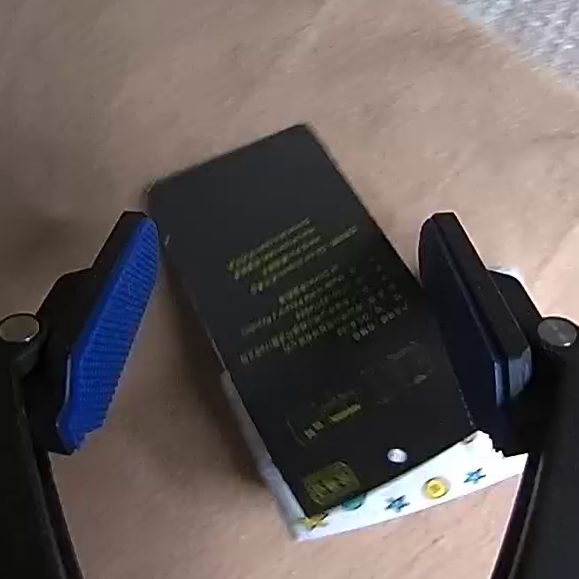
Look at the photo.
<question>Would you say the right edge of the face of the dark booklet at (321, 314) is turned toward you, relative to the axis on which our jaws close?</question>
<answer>Yes.</answer>
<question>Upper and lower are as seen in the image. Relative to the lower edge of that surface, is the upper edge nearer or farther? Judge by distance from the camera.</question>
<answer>Farther.</answer>
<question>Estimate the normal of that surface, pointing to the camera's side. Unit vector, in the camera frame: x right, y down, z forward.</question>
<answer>x=-0.19, y=-0.24, z=-0.95</answer>
